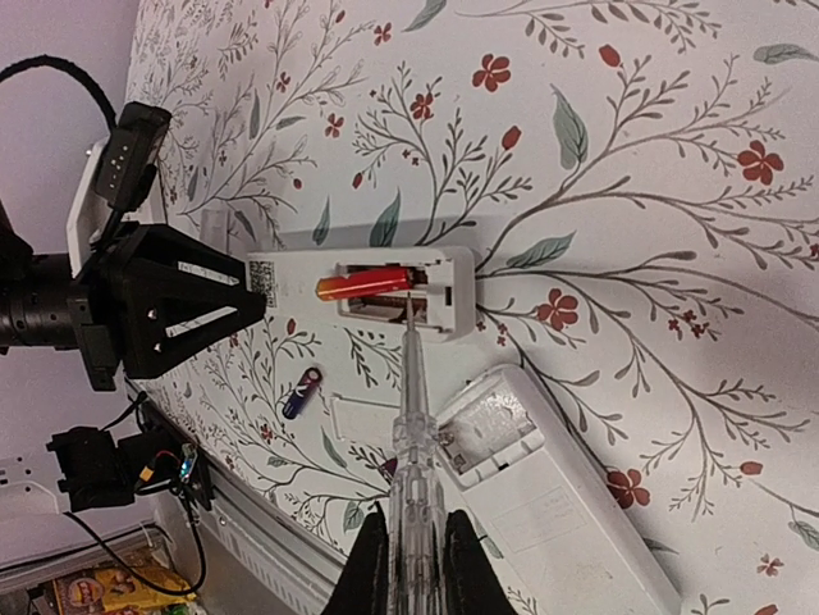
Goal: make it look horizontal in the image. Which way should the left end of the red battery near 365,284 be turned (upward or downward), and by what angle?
turn it up by 11°
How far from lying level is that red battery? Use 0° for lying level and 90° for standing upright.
18°
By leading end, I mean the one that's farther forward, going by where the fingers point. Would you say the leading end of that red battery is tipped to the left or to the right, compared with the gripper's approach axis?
left
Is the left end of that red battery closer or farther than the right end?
farther
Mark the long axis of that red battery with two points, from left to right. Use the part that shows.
316,293 and 413,274
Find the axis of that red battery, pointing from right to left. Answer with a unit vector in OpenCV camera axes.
(-0.92, 0.15, 0.37)
